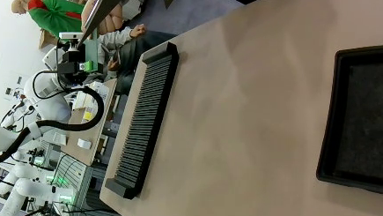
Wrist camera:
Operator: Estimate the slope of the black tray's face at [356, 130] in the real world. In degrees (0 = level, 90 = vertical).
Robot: 2 deg.
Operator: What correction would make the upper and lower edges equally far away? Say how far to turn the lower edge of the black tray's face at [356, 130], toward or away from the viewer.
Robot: Turn it 20 deg away from the viewer.
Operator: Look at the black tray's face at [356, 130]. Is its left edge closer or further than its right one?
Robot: Further.
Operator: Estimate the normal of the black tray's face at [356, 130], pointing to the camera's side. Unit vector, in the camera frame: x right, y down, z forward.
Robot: x=-0.78, y=-0.33, z=-0.53
